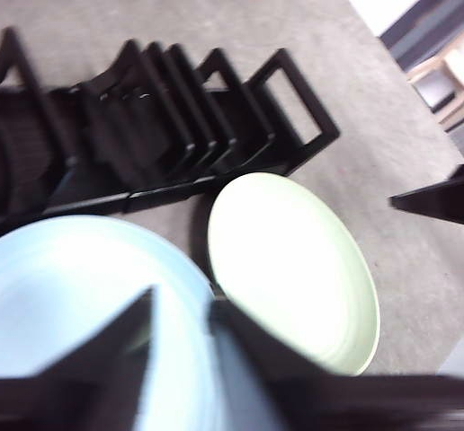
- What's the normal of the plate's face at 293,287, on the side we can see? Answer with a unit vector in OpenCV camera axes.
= x=0.57, y=-0.48, z=-0.67
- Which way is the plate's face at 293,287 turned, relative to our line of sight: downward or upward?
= Up.
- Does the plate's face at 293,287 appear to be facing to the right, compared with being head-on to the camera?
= Yes.
